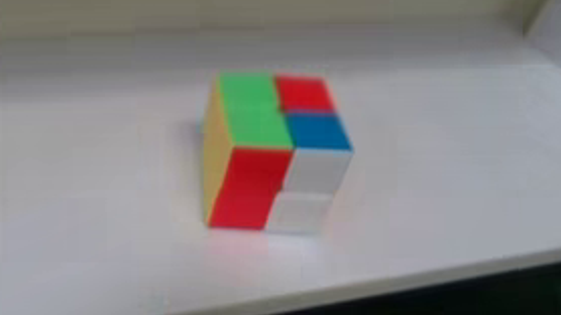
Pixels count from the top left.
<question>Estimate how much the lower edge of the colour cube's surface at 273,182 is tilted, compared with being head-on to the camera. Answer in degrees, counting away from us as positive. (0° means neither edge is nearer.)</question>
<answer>46</answer>
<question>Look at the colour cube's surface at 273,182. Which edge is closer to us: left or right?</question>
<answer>The left edge.</answer>
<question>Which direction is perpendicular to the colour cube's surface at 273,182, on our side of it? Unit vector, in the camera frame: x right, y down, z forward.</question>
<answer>x=0.17, y=0.68, z=-0.71</answer>
